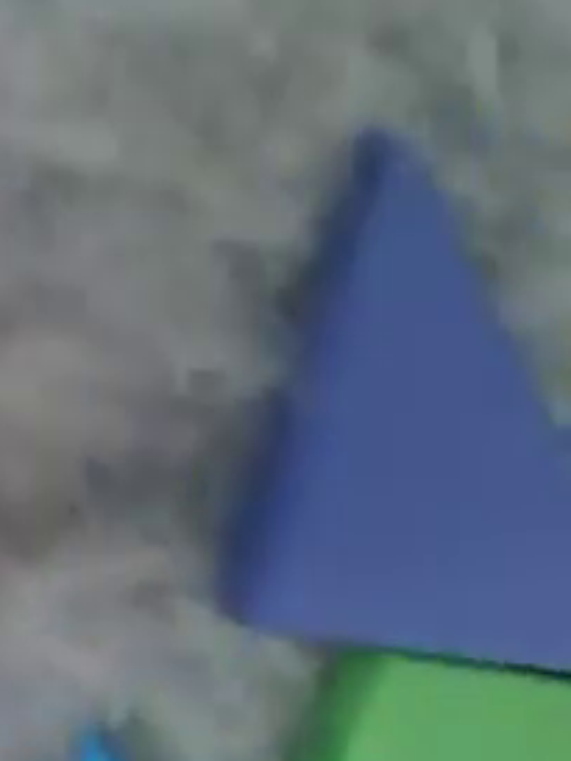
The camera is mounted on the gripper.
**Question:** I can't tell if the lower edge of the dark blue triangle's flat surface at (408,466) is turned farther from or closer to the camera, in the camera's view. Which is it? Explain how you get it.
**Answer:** Normal (right, down, forward): x=0.32, y=0.23, z=-0.92
Result: Farther from the camera

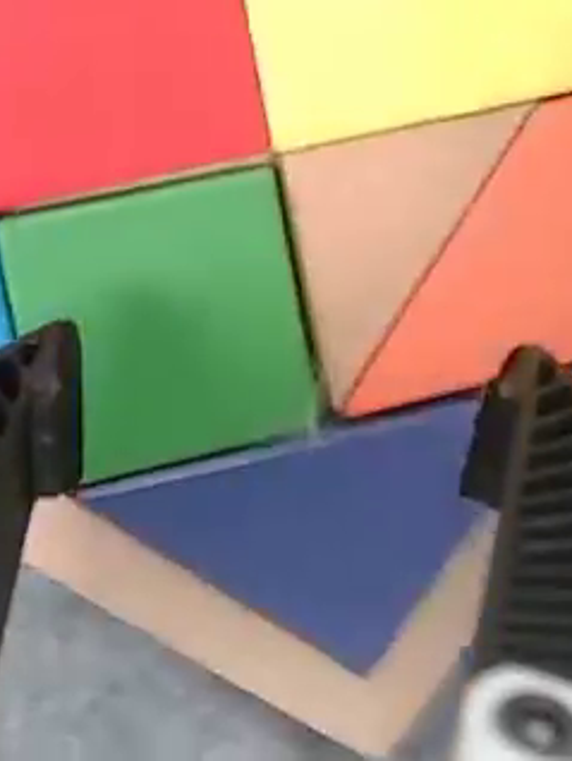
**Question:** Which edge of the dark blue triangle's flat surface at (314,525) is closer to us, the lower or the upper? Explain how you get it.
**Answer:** Normal (right, down, forward): x=0.18, y=0.29, z=-0.94
Result: The upper edge

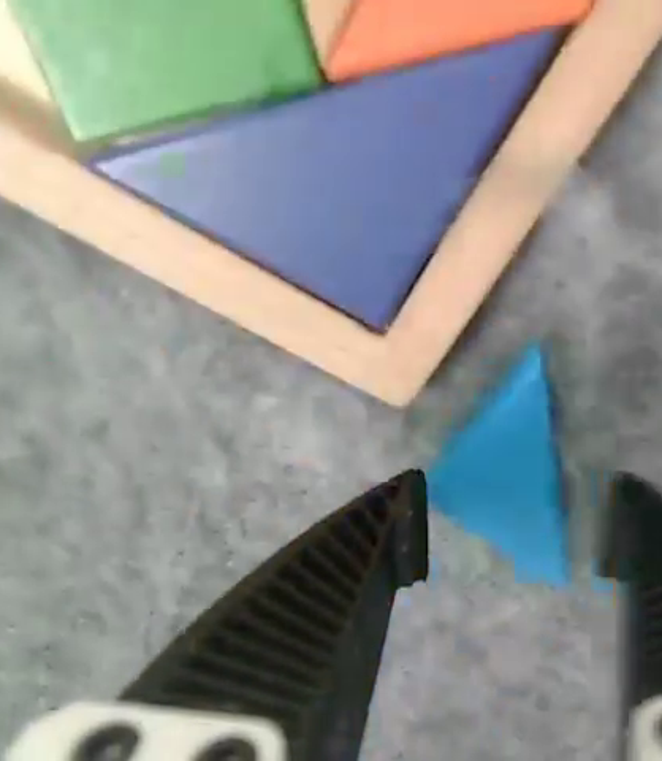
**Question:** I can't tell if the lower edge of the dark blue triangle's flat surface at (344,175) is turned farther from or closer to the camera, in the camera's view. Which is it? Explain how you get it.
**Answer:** Normal (right, down, forward): x=-0.15, y=0.43, z=-0.89
Result: Farther from the camera

